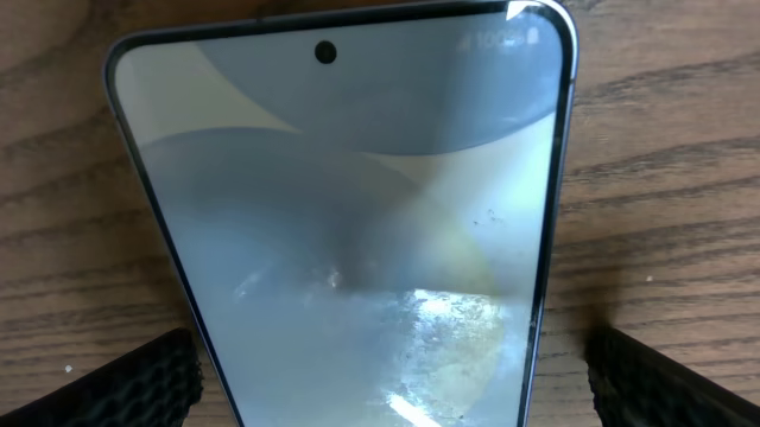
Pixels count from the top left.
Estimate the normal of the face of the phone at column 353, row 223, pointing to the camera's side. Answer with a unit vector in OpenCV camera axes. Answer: x=-0.05, y=0.48, z=-0.88
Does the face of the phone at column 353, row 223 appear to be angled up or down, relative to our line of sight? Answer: Down.
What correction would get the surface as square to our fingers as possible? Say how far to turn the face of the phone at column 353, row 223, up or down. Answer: Turn it up by 2°.
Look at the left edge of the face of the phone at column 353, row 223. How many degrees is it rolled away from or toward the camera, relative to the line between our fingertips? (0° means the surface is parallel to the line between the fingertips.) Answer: Away by 2°.
